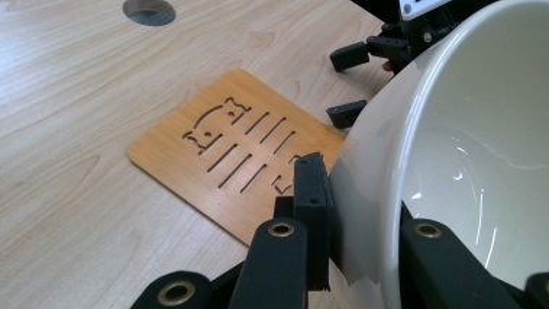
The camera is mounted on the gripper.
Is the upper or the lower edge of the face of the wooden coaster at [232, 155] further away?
Upper.
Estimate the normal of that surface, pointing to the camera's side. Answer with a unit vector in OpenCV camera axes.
[0.23, -0.54, -0.81]
